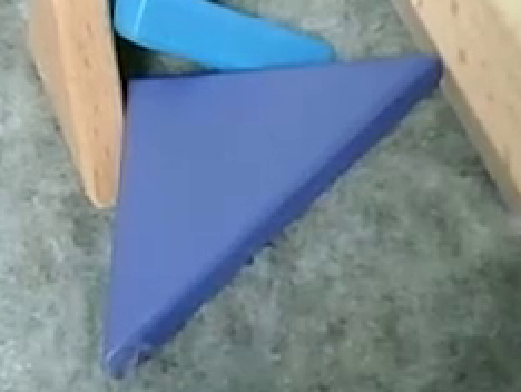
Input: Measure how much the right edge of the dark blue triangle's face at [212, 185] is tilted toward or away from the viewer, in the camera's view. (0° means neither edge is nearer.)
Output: Toward the viewer by 9°.
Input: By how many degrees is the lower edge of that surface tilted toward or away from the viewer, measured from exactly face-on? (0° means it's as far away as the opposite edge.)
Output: Toward the viewer by 26°.
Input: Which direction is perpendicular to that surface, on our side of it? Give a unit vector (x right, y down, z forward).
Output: [-0.09, -0.42, -0.90]
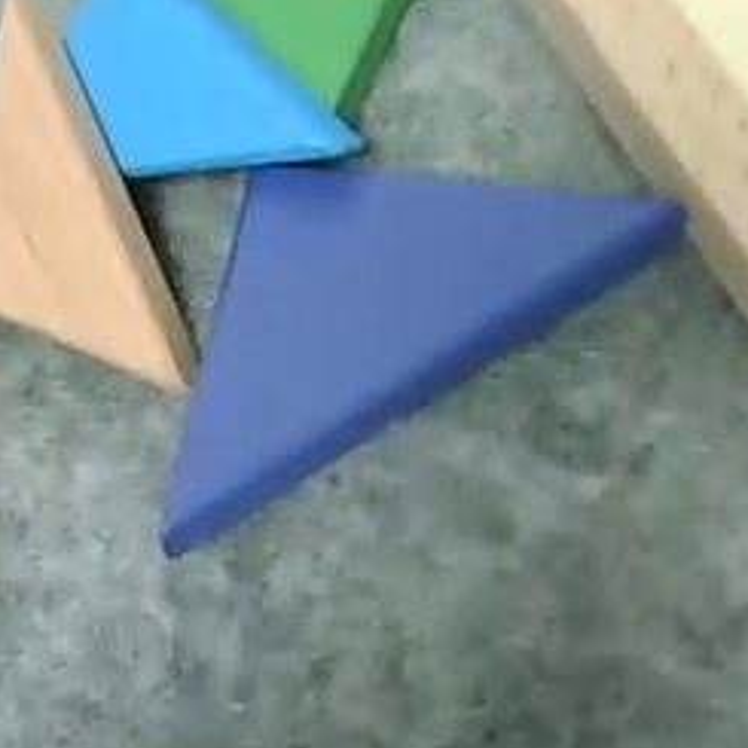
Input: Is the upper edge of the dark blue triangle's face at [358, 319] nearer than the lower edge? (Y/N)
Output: N
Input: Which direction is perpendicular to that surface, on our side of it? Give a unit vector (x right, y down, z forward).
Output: [-0.14, -0.47, -0.87]
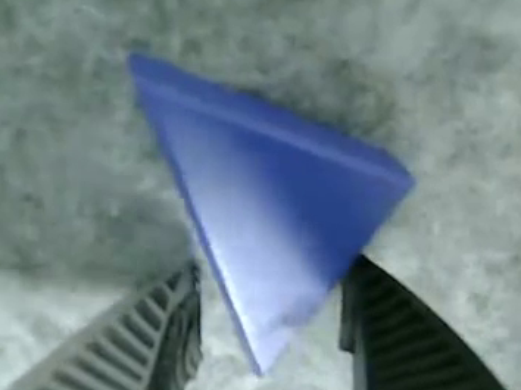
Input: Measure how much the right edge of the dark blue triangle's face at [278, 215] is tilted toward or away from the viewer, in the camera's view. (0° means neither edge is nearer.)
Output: Away from the viewer by 7°.
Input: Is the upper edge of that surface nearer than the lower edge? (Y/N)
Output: Y
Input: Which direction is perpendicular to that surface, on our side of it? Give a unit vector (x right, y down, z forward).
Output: [0.07, 0.57, -0.82]
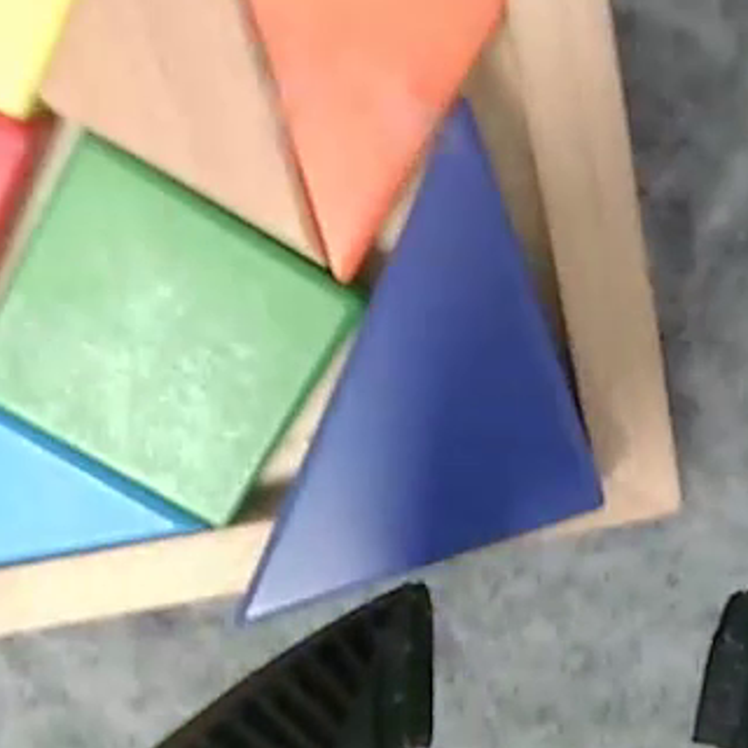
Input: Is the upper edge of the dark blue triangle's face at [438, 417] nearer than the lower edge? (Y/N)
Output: Y
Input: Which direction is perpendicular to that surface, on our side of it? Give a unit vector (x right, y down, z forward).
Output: [-0.10, 0.21, -0.97]
